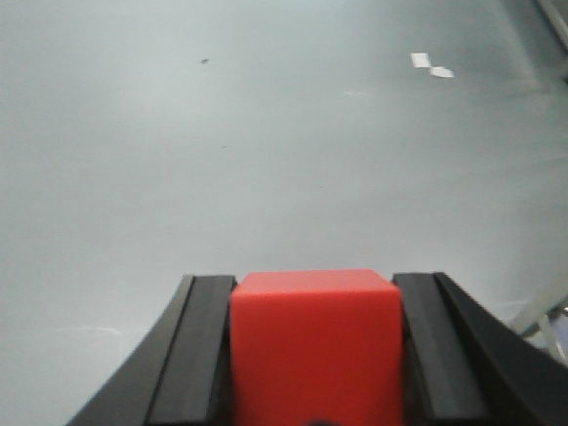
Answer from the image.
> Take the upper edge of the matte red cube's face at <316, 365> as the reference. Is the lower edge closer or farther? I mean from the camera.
Farther
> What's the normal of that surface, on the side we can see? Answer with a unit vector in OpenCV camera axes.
[0.02, 0.16, -0.99]
